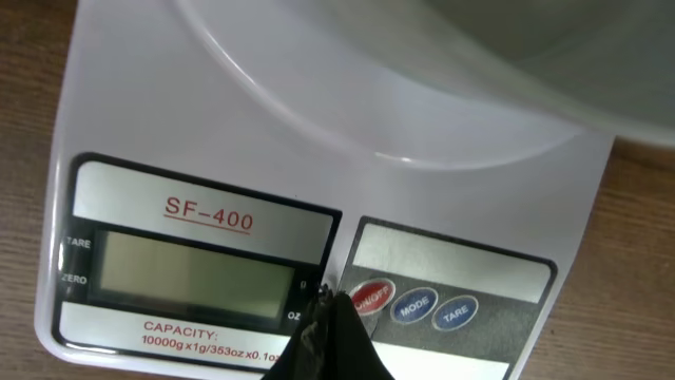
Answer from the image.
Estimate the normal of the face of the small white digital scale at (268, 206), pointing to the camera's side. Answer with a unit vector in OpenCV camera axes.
[0.13, 0.25, -0.96]
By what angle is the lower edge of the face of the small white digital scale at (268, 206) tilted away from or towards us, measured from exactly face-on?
away from us by 17°
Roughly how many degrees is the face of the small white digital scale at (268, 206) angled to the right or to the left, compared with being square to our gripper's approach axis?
to the right by 8°
